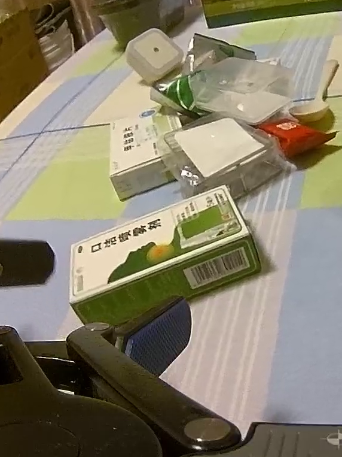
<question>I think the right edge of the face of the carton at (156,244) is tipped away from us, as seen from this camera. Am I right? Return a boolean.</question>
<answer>False</answer>
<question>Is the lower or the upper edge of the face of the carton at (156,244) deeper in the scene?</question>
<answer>The upper edge</answer>
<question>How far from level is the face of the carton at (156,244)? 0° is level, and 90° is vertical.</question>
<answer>1 degree</answer>
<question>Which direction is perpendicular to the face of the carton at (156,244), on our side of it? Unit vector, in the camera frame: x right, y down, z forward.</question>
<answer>[-0.34, -0.74, -0.58]</answer>
